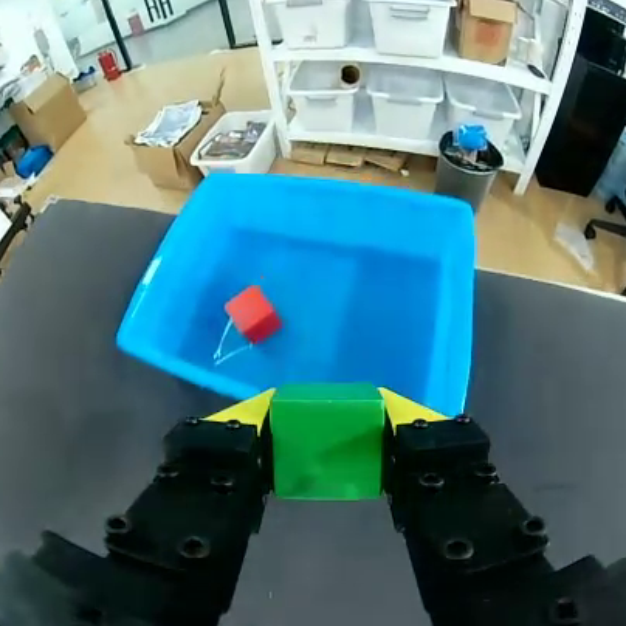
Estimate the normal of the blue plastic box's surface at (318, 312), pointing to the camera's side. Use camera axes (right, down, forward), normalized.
[-0.15, -0.39, -0.91]

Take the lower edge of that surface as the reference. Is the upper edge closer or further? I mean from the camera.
Further.

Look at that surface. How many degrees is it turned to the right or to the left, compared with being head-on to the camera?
9° left.

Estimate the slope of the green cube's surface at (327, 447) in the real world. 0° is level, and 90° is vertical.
19°.

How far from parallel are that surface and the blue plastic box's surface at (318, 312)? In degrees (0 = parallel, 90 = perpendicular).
17°.

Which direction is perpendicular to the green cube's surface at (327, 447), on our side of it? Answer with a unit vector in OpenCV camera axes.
[-0.03, -0.13, -0.99]

